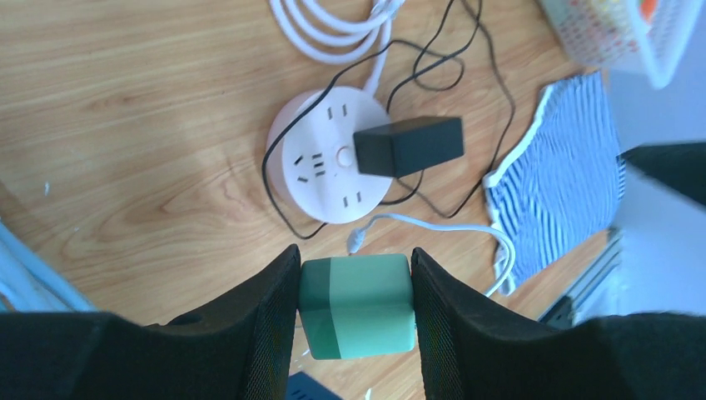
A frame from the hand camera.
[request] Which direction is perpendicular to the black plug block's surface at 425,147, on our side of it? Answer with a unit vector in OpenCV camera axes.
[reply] (0.55, 0.18, -0.81)
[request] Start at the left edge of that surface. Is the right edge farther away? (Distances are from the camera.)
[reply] Yes
